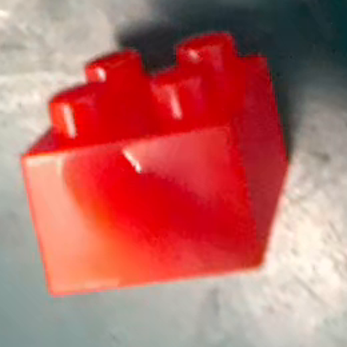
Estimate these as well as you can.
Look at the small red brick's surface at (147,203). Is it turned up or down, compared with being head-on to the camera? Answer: down
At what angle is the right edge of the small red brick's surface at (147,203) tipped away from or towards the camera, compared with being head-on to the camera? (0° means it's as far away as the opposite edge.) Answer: towards the camera by 11°
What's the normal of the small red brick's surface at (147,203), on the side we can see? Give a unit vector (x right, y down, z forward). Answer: [-0.15, 0.43, -0.89]
